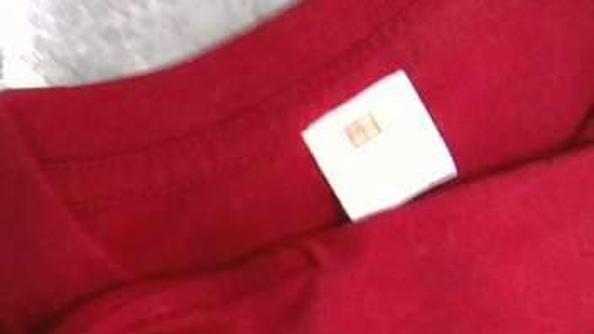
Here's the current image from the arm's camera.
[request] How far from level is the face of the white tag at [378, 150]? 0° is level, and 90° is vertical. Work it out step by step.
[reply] Normal (right, down, forward): x=0.46, y=0.08, z=-0.88
Up: x=0.49, y=0.13, z=-0.86
Result: 4°.
